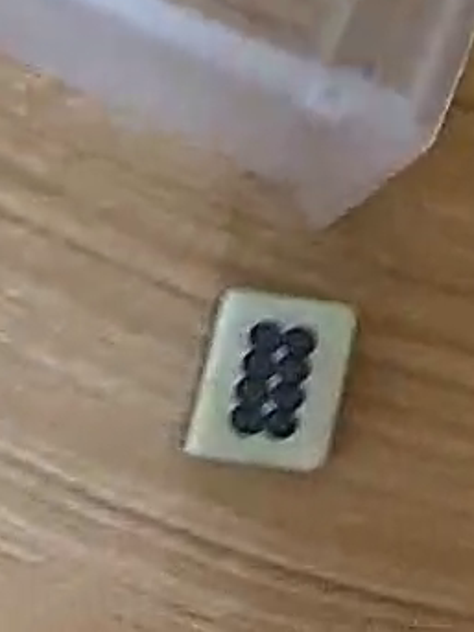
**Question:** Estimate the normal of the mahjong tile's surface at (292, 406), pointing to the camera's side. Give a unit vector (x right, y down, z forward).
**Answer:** x=0.11, y=-0.09, z=-0.99

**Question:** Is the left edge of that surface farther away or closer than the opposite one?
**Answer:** closer

